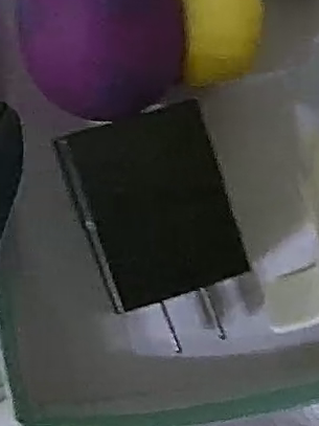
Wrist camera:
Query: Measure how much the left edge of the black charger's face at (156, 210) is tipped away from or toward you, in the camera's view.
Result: 5 deg toward
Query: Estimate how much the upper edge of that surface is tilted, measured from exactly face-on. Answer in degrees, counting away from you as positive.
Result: 5
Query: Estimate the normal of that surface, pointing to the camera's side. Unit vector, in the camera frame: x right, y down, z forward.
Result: (0.09, -0.09, -0.99)
